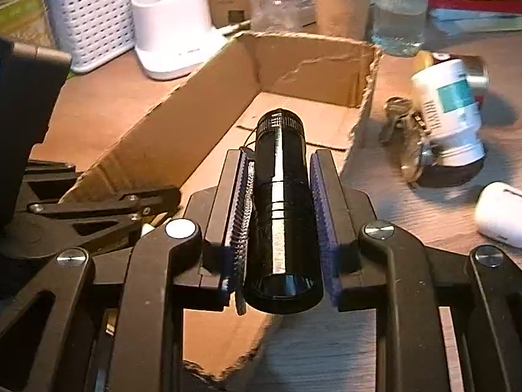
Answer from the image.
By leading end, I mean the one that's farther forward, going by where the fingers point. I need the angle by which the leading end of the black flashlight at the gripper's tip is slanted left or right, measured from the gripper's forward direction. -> left by 1°
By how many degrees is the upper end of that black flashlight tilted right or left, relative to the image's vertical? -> left by 1°
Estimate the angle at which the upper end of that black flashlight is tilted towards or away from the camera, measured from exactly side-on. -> away by 39°
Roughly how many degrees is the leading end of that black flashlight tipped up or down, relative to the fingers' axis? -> up by 17°
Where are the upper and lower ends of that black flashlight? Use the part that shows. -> (279,109) and (284,313)
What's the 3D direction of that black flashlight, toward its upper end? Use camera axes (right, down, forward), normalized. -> [0.02, -0.79, 0.61]
